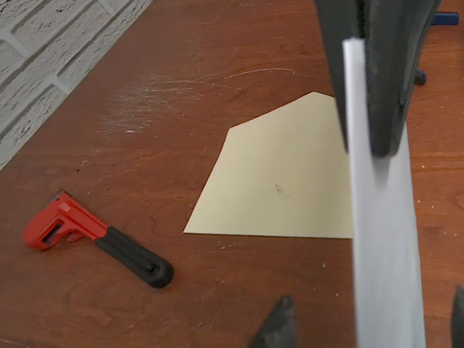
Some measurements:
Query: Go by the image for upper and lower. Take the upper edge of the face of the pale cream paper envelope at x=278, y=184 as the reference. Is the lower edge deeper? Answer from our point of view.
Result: No
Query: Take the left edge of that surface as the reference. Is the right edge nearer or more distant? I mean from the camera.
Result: Nearer
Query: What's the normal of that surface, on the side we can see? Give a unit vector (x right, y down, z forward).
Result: [-0.50, -0.55, -0.67]
